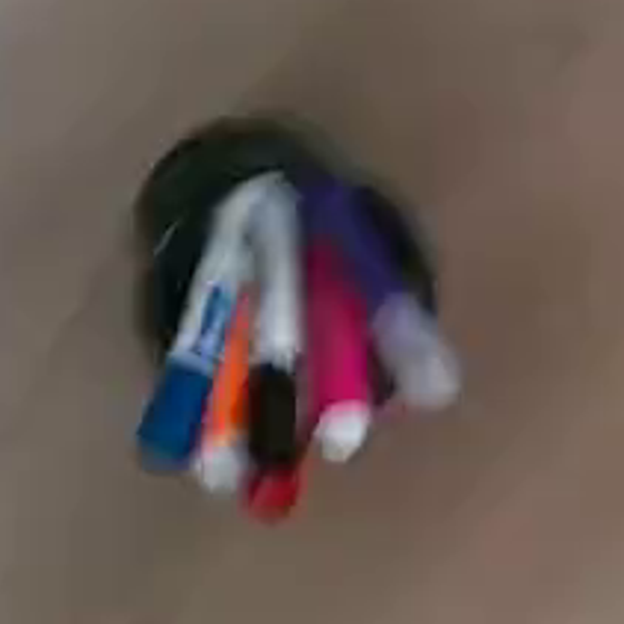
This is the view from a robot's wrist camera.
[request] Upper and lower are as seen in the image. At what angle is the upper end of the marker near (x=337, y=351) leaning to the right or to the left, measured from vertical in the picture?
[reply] 6° left
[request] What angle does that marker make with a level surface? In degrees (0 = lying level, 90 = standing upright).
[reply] 67°
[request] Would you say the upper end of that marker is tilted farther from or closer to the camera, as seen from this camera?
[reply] farther
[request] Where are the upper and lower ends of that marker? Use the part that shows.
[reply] (x=325, y=242) and (x=348, y=459)
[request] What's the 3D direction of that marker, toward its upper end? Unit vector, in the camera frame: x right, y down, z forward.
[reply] [-0.05, -0.64, 0.76]
